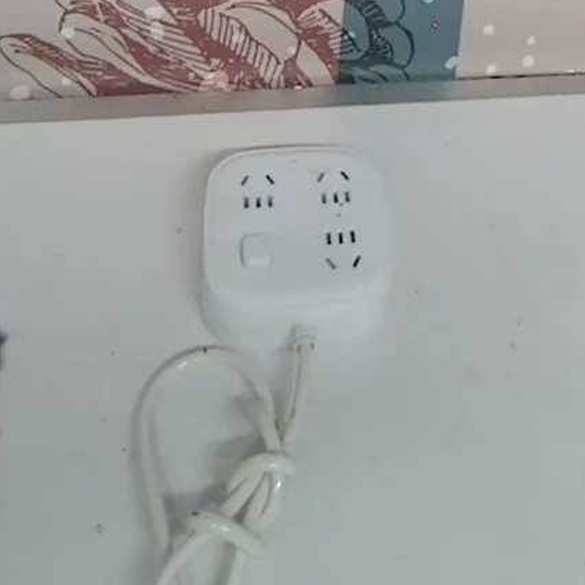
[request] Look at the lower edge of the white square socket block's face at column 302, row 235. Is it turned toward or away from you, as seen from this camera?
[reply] toward me
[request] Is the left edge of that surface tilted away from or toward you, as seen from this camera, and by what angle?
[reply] toward me by 5°
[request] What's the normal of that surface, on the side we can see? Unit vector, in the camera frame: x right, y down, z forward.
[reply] [0.06, -0.59, -0.80]
